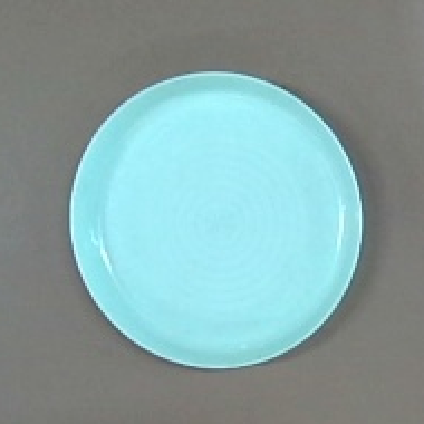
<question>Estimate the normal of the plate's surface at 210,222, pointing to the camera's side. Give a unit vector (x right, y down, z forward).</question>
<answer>(-0.17, -0.04, -0.99)</answer>
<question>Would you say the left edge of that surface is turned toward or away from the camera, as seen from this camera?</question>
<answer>away</answer>
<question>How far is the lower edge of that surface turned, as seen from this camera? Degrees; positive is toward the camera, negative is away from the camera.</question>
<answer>2</answer>
